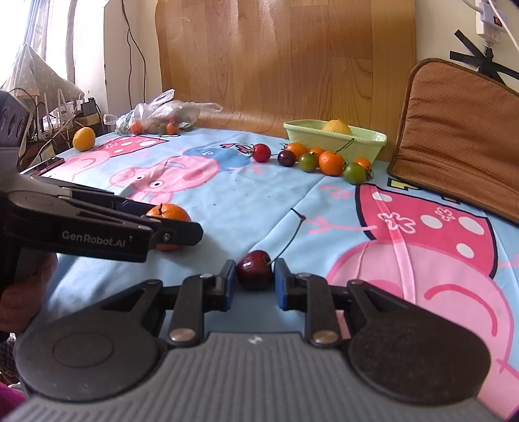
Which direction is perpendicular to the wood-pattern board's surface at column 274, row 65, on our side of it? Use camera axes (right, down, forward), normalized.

[-0.55, 0.50, -0.67]

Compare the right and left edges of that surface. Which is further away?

The left edge.

